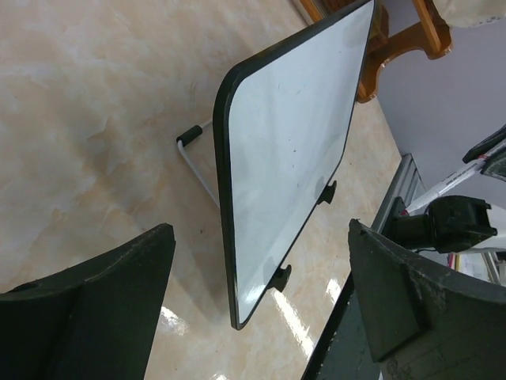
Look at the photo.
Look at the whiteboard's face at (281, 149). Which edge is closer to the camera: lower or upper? upper
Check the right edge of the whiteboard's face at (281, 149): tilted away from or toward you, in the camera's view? away
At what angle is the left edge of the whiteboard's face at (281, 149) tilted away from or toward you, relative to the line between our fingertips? toward by 62 deg
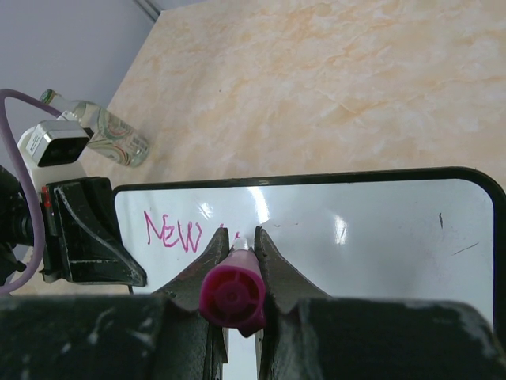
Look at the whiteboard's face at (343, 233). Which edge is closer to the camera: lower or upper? upper
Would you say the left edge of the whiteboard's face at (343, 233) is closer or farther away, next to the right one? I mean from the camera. farther away
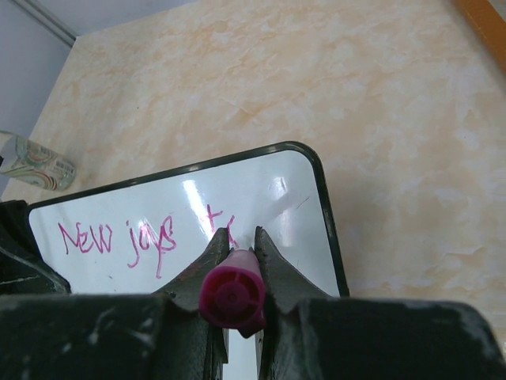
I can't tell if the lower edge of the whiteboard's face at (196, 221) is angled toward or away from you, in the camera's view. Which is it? away
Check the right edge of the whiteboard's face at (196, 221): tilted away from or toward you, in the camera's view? toward
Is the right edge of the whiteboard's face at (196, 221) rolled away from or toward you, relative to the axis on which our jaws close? toward
